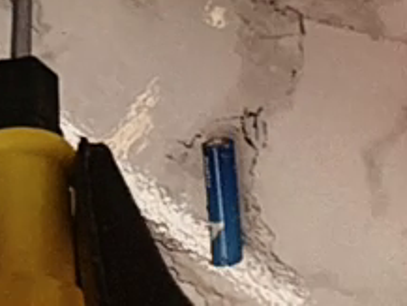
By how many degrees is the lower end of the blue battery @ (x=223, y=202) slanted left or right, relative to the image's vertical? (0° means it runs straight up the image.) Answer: 4° right.
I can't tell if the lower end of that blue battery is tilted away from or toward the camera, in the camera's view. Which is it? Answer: Away from the camera.
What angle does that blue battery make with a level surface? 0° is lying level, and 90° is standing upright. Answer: 3°.
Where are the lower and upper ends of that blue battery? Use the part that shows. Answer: (x=227, y=266) and (x=218, y=139)
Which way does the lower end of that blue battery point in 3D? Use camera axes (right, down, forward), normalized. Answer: [0.10, 0.97, 0.21]
